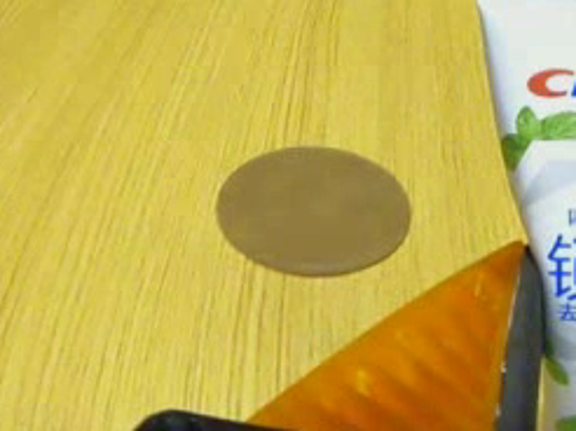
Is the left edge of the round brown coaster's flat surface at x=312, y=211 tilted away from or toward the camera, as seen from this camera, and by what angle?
0 degrees
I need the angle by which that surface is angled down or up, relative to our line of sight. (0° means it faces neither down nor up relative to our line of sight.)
Up by 41 degrees
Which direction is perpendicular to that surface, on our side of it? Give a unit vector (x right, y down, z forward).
x=-0.03, y=-0.65, z=-0.76
